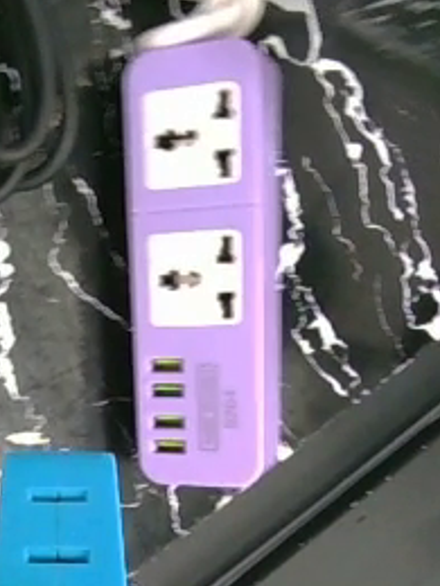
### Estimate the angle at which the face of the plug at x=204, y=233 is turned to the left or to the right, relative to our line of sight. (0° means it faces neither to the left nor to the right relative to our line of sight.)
3° left

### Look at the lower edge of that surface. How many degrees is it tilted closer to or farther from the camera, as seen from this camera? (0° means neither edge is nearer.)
3° closer

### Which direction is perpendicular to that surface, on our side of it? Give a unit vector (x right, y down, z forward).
x=-0.03, y=0.00, z=-1.00

